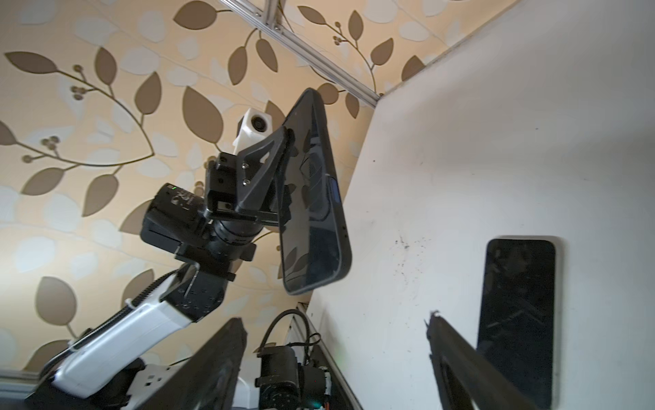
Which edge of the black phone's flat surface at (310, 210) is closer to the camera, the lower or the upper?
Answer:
lower
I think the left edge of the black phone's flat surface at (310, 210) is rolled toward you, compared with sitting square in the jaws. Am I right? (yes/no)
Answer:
no
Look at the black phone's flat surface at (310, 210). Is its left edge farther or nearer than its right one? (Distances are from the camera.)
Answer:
farther
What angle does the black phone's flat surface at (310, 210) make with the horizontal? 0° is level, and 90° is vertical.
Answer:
21°
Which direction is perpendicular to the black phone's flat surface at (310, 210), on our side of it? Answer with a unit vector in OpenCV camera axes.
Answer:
[-0.79, -0.13, -0.60]
